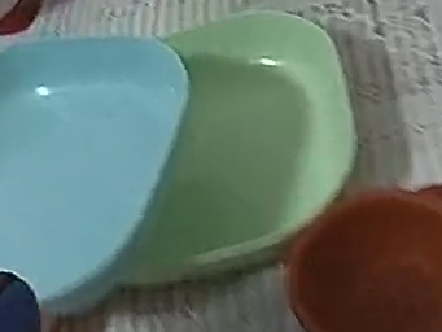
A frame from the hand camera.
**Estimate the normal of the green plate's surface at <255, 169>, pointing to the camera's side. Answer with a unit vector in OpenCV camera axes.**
x=-0.27, y=-0.63, z=-0.73

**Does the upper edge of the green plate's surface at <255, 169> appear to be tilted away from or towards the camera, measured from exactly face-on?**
Away

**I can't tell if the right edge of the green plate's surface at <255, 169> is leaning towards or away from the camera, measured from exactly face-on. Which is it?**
Towards

